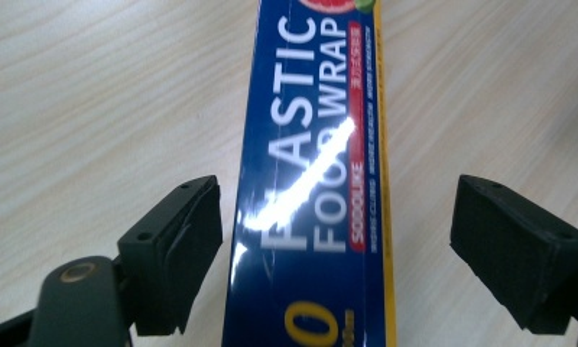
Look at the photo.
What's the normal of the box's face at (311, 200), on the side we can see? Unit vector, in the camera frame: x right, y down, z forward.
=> (0.04, -0.30, -0.95)
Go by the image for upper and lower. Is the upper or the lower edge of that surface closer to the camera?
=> Lower.
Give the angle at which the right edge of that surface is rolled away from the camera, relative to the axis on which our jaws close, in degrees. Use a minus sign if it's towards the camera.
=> 5
